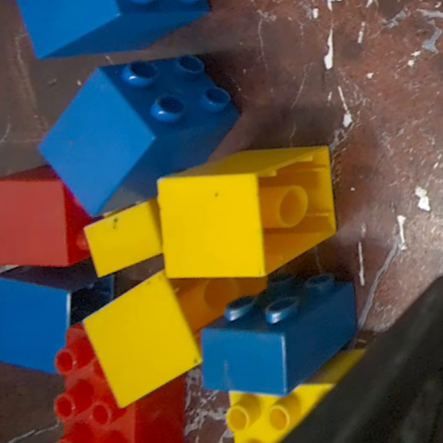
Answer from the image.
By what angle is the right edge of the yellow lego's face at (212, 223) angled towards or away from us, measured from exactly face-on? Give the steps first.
Normal (right, down, forward): [-0.72, 0.29, -0.63]
Result: 50 degrees towards

